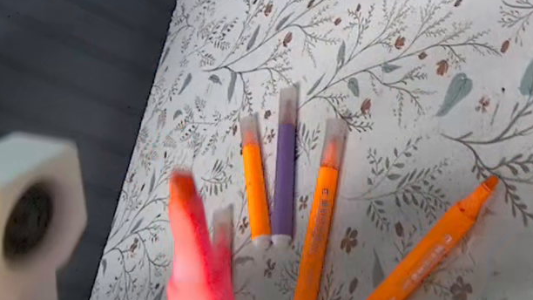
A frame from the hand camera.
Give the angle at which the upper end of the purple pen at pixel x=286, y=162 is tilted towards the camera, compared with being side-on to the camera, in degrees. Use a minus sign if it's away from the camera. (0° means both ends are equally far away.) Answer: -28
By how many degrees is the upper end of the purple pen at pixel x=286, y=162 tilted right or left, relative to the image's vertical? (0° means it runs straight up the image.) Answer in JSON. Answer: {"direction": "right", "degrees": 2}
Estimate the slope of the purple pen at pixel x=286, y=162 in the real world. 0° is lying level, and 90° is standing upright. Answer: 0°.
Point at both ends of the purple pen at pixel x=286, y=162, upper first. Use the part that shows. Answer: x=288, y=85 and x=282, y=242
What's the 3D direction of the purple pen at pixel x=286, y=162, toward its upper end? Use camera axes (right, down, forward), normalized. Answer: [0.04, -0.87, 0.49]
